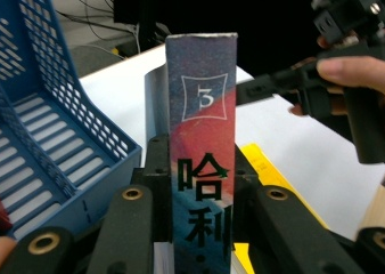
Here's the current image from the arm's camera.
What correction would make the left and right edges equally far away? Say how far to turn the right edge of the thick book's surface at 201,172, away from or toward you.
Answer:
Turn it toward me by 8°.
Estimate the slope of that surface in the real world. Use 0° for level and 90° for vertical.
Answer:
50°.
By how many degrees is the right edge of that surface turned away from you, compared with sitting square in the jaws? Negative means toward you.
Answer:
0
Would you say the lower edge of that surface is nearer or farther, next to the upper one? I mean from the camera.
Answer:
Farther.
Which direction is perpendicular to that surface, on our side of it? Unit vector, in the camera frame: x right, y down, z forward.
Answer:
[0.09, 0.18, -0.98]
